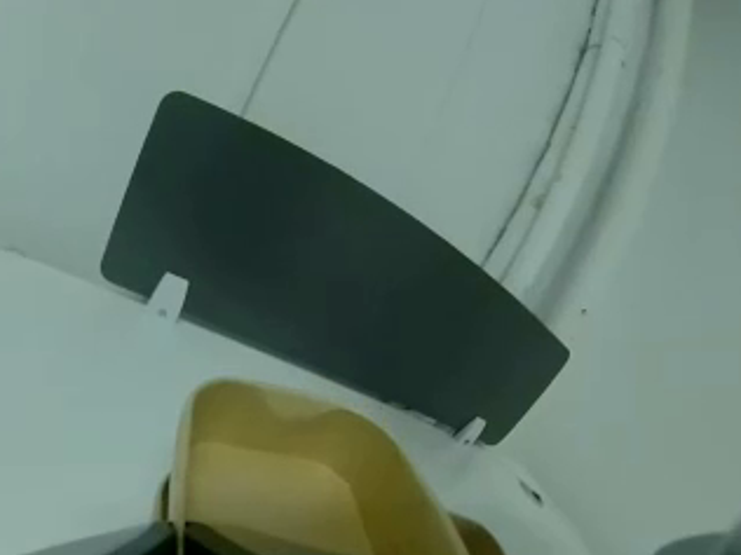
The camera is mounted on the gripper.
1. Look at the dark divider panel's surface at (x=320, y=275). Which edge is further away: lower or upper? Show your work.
Normal (right, down, forward): x=0.42, y=0.32, z=-0.85
Result: lower
